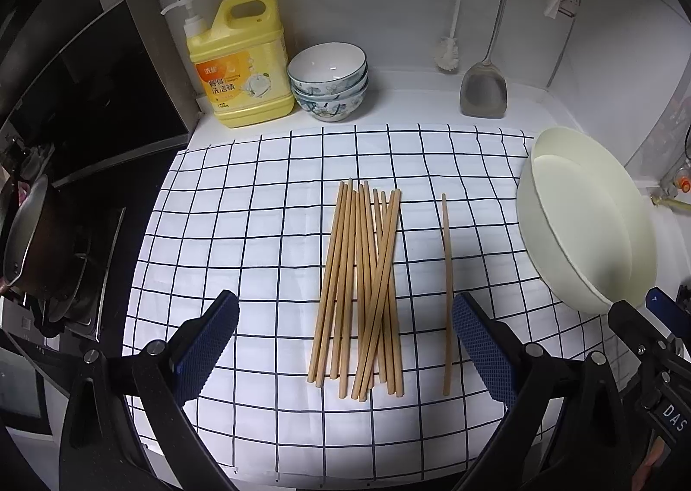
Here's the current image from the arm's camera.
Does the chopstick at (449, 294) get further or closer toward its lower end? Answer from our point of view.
Closer

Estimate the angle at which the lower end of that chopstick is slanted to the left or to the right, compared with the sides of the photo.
1° right

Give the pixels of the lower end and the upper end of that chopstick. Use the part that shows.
(445, 395) and (442, 193)

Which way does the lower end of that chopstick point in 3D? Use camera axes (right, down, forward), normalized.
[-0.10, 0.92, -0.39]

